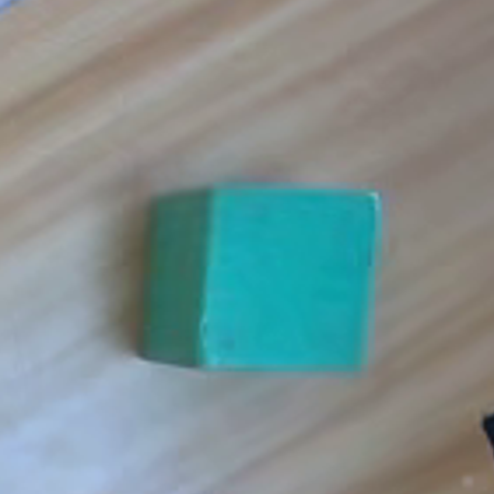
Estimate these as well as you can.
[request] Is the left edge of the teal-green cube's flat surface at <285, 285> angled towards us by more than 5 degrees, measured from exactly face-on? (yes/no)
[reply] yes
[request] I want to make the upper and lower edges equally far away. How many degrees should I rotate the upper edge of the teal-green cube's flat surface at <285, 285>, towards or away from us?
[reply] 0 degrees
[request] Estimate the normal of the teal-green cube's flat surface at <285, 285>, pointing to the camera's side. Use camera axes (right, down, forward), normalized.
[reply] [0.36, -0.02, -0.93]
